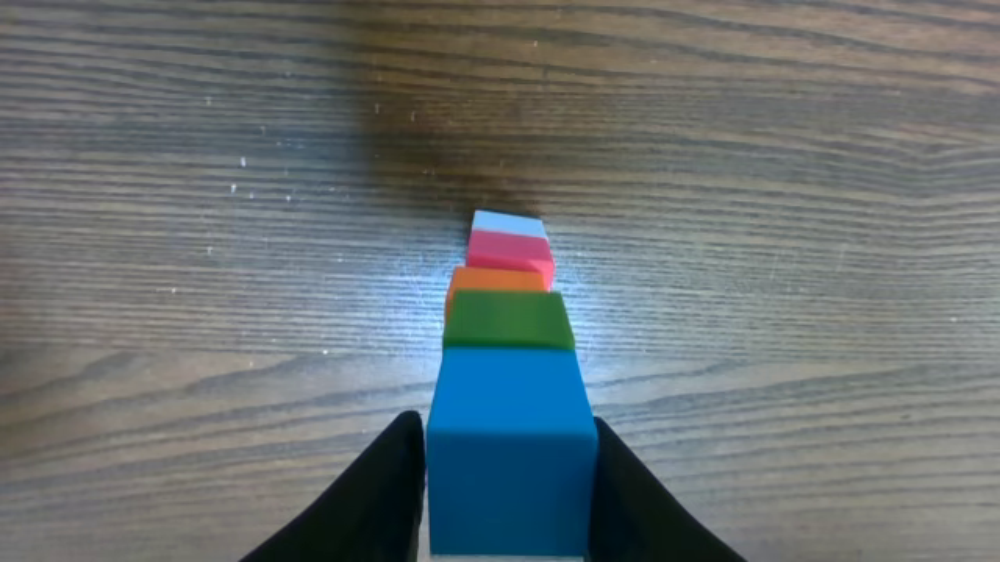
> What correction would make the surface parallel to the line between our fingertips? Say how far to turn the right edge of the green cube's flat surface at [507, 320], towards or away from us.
Turn it 2 deg towards us.
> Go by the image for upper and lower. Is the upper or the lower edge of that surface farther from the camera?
Upper.
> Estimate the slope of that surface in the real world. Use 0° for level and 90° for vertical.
86 deg.
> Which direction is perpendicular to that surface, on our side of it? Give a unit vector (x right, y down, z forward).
x=0.05, y=-0.92, z=-0.39
